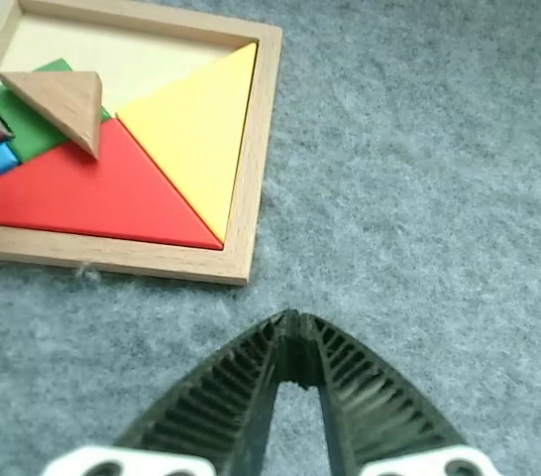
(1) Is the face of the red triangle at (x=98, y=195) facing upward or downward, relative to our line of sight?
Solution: up
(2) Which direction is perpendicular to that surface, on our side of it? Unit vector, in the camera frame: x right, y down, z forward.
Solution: (0.05, -0.37, -0.93)
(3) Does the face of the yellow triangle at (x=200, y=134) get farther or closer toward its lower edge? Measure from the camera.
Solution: closer
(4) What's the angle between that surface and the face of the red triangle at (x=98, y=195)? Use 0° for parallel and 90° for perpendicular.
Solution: 1 deg
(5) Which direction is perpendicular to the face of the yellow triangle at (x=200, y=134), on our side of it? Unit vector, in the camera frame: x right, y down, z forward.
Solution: (0.06, -0.38, -0.92)
